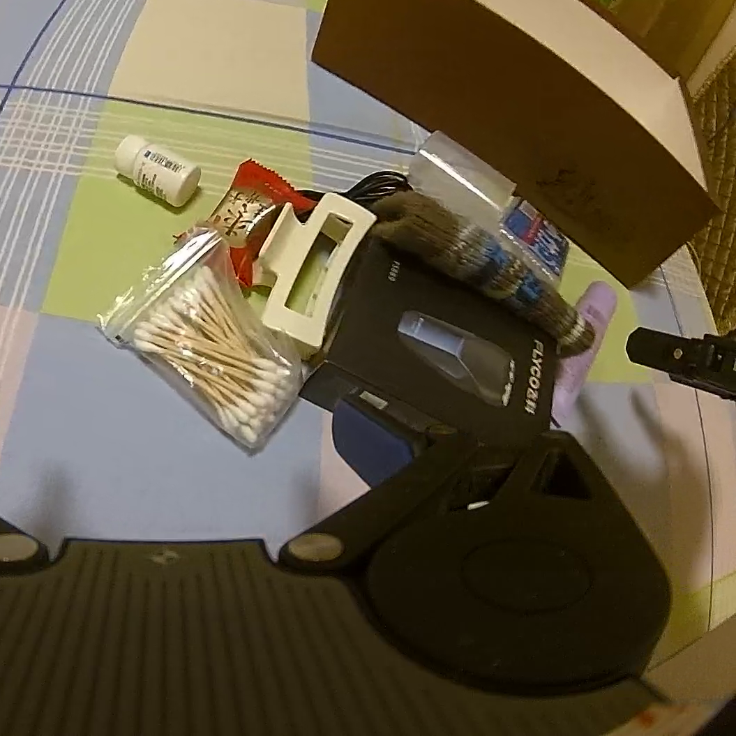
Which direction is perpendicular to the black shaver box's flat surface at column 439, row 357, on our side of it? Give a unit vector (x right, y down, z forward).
(0.38, -0.35, -0.86)
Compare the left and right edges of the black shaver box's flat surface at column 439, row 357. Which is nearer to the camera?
left
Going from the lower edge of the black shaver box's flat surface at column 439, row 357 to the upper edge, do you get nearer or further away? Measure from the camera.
further away
